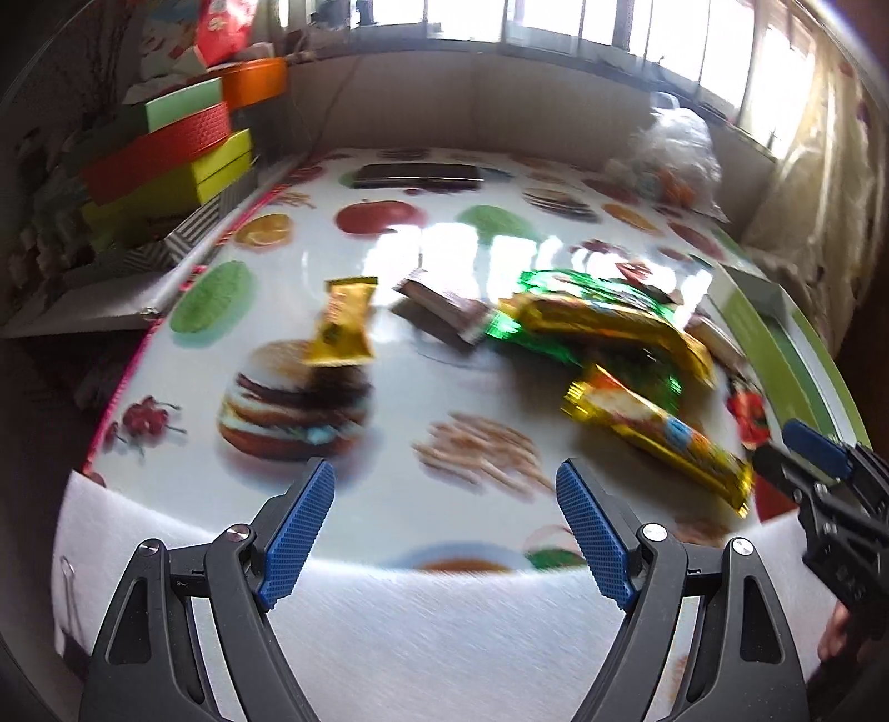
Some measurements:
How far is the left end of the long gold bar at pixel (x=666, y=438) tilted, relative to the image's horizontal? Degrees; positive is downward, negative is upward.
-34
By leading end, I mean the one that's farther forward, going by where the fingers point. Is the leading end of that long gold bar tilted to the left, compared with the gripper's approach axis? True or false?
true
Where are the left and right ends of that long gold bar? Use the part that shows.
(x=573, y=380) and (x=754, y=500)
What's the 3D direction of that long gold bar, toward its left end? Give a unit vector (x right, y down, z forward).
x=-0.80, y=-0.49, z=0.34
